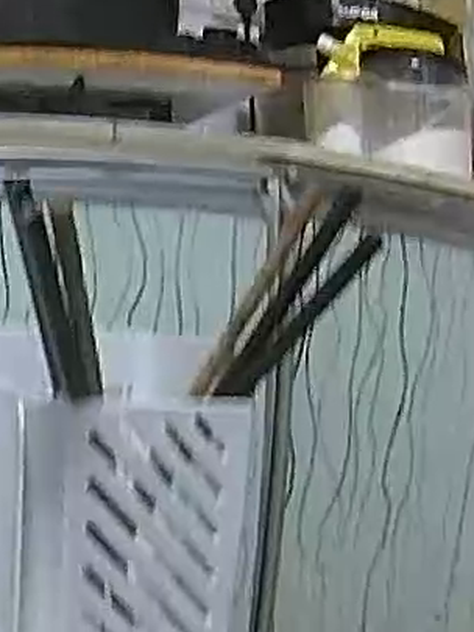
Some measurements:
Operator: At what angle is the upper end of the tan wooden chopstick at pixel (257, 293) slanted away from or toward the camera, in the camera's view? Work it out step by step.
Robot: Ends: upper (317, 188); lower (195, 398)
Axis, lower to upper (right, down, forward): x=0.51, y=-0.85, z=-0.14
Result: 7° toward
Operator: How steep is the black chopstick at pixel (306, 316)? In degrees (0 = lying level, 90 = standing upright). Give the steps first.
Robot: Ends: upper (381, 237); lower (231, 396)
Axis, lower to upper (right, down, forward): x=0.67, y=-0.74, z=-0.08
Up: x=0.09, y=-1.00, z=-0.04
Result: 53°
